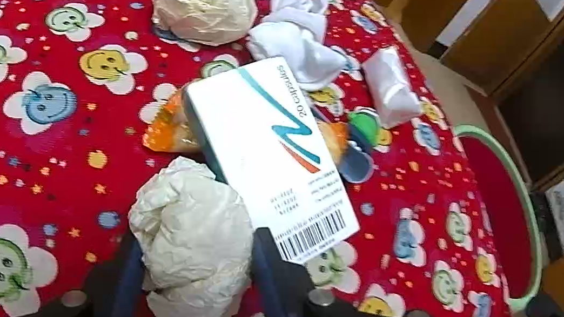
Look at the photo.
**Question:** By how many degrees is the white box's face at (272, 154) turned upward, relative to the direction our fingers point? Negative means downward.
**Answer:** 31

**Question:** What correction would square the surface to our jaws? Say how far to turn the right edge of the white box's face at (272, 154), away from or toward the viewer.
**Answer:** turn it 13 degrees toward the viewer

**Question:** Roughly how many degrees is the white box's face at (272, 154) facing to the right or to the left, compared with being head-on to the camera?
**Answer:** 26 degrees right

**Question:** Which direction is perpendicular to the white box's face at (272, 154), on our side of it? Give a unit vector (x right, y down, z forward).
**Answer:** (0.46, -0.24, -0.86)

